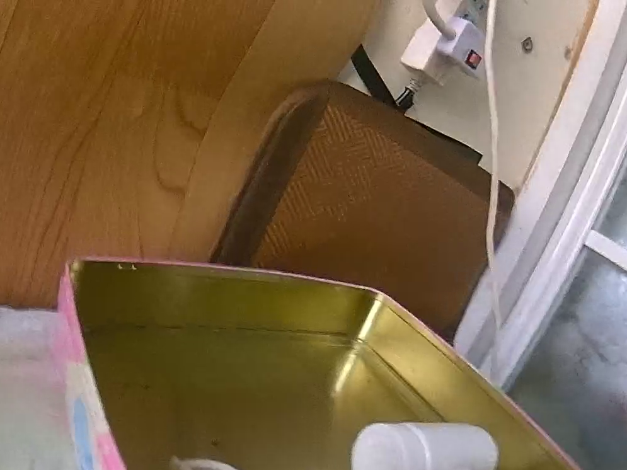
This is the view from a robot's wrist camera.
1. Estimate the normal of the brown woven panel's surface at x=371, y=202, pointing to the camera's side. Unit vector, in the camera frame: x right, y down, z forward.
[0.47, 0.37, -0.80]
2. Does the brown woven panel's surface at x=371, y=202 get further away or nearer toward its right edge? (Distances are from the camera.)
further away
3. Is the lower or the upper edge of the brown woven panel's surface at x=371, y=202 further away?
the lower edge
